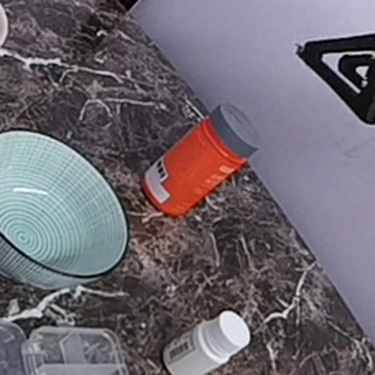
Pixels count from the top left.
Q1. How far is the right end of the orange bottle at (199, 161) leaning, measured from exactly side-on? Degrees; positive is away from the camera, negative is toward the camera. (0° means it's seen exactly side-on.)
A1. -25

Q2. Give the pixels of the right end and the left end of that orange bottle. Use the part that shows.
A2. (248, 120) and (151, 203)

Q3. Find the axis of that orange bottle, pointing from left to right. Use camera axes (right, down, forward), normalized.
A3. x=0.68, y=-0.57, z=-0.46

